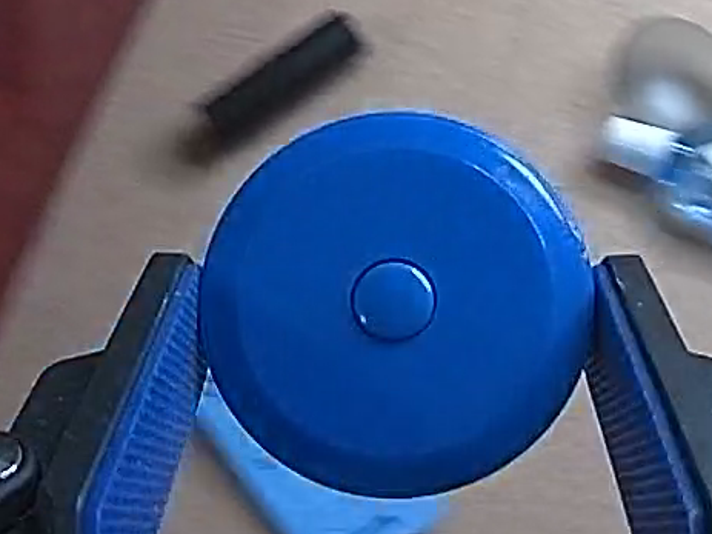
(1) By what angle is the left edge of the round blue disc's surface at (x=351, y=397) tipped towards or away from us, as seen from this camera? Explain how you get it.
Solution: Normal (right, down, forward): [-0.12, 0.02, -0.99]
Result: Away by 7 deg.
